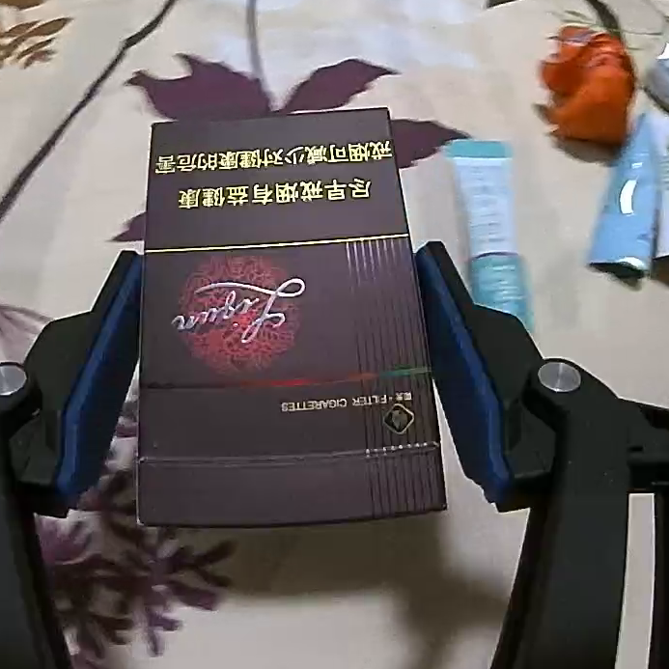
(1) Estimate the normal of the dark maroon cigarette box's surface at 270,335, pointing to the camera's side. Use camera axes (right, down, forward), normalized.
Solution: x=0.02, y=-0.29, z=-0.96
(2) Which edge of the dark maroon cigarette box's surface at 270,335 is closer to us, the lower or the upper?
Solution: The lower edge
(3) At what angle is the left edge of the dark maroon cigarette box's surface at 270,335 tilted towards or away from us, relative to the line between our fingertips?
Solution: 4° away from us
